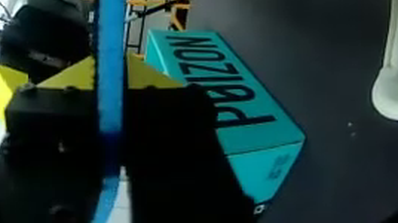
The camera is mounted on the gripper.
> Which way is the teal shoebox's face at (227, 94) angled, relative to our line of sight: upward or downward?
up
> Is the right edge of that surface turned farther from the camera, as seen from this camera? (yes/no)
yes
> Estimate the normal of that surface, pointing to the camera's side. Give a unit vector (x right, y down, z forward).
[0.20, -0.80, -0.57]
